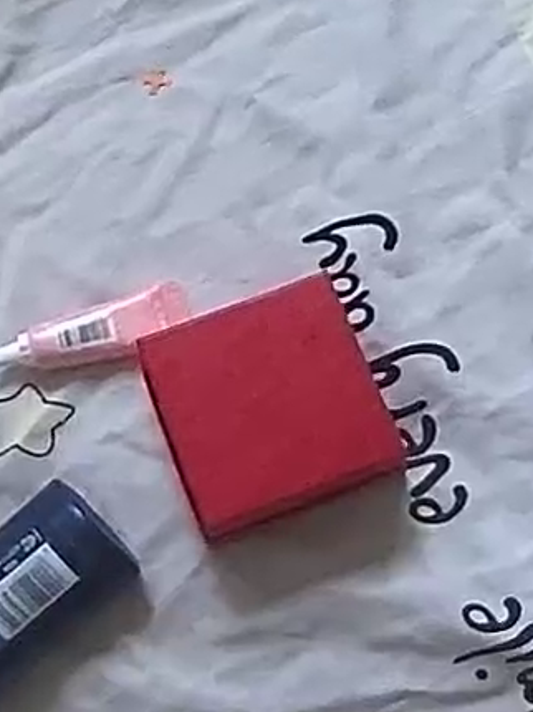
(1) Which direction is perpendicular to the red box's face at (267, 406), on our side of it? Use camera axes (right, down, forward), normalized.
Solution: x=-0.03, y=-0.27, z=-0.96
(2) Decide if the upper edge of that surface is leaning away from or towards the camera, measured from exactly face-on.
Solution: Away from the camera.
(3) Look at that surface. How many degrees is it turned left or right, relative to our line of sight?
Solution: 1 deg left.
